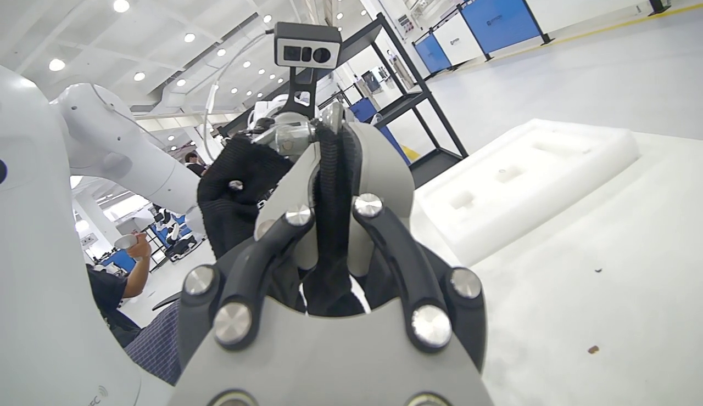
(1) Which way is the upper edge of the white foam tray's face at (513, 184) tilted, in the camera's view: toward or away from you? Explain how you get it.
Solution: Normal (right, down, forward): x=-0.55, y=-0.78, z=-0.28
Result: Away
